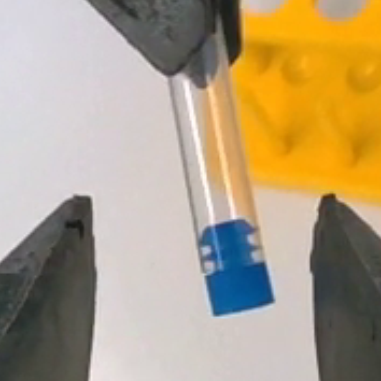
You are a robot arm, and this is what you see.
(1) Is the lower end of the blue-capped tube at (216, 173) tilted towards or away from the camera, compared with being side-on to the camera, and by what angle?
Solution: towards by 6 degrees
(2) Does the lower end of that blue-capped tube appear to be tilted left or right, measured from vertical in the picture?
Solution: right
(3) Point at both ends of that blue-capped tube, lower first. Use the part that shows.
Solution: (242, 312) and (191, 37)
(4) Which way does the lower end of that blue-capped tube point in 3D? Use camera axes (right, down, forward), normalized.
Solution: (0.18, 0.98, -0.10)
